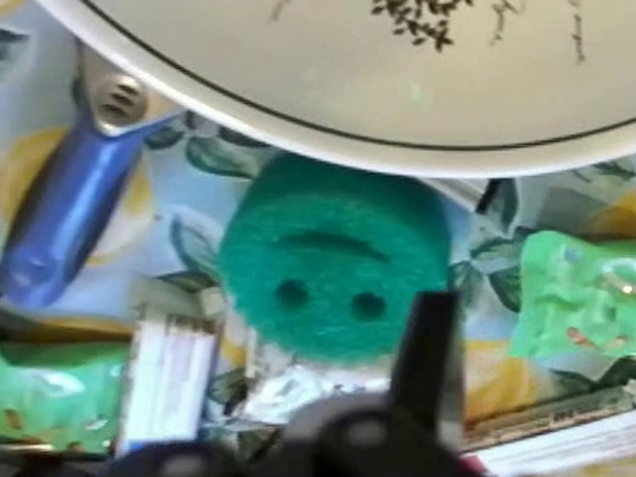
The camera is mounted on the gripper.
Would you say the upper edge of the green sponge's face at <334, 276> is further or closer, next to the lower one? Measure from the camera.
Closer
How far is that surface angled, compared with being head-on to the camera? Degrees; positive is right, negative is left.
-14
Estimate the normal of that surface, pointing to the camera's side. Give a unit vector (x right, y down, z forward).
[-0.20, 0.62, -0.76]
